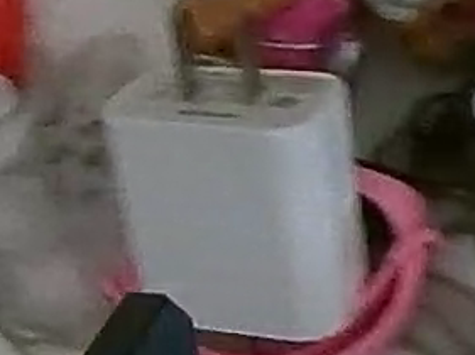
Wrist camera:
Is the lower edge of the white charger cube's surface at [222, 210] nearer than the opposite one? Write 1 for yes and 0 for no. 0
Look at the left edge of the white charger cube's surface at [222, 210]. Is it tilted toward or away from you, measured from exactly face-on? Away
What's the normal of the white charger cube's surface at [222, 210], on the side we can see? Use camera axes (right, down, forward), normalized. [-0.35, 0.42, -0.84]
